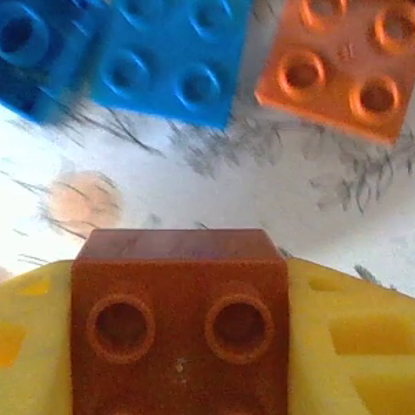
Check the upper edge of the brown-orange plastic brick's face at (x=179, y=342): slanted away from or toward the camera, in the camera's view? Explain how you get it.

Normal (right, down, forward): [0.03, 0.15, -0.99]
Result: toward the camera

